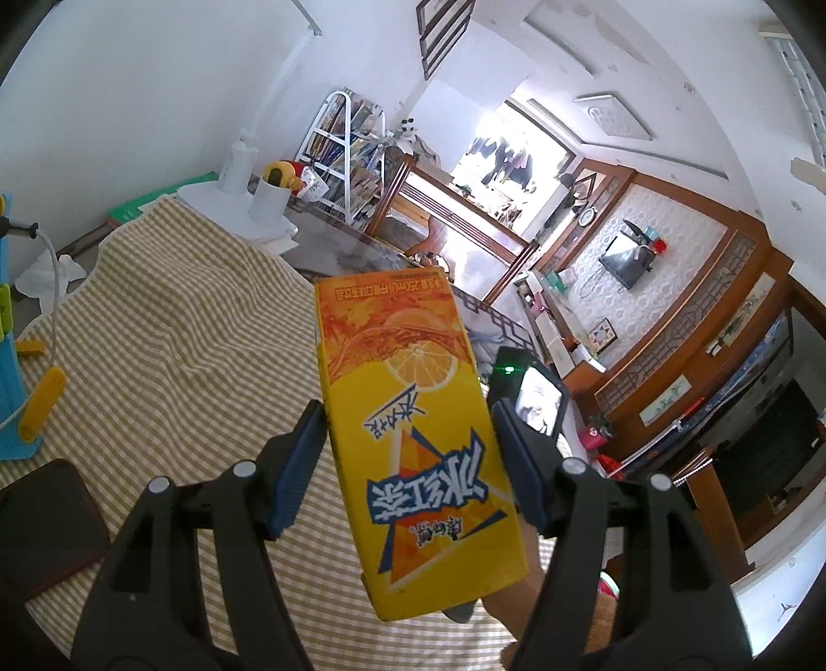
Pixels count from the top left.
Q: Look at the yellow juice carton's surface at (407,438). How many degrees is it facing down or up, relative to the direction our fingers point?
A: 45 degrees up
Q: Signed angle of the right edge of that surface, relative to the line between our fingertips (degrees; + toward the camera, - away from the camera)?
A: -1
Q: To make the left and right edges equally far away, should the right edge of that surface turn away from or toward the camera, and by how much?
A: turn it 1 degree toward the camera
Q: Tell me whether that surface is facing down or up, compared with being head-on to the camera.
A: up
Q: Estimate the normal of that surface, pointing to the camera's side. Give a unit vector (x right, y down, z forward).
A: x=0.04, y=-0.46, z=-0.89
